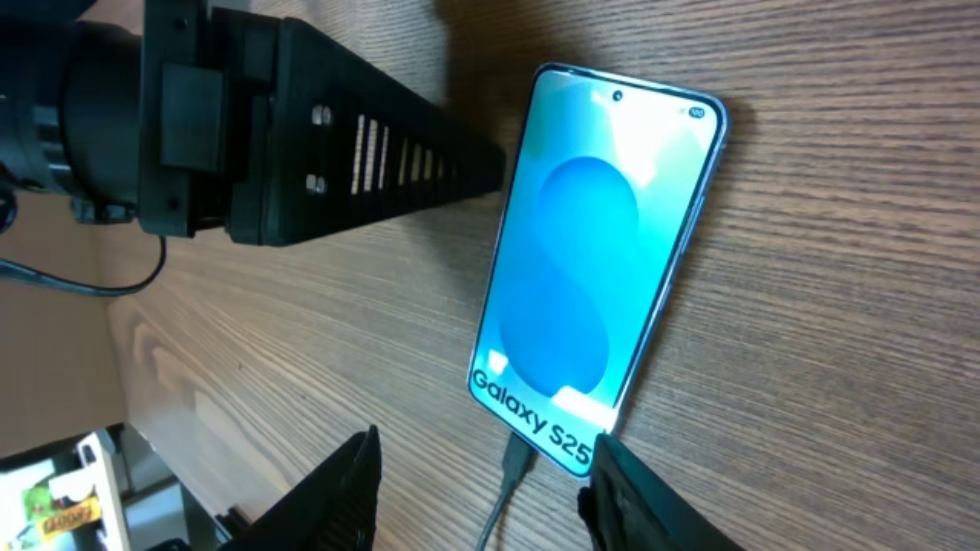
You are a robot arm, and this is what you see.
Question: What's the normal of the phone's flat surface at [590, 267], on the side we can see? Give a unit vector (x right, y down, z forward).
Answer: (-0.63, 0.19, -0.75)

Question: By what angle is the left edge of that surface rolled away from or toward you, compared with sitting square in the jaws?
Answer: away by 39°

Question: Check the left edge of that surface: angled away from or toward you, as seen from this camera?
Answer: away

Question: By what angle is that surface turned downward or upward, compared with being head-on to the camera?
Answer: down by 12°

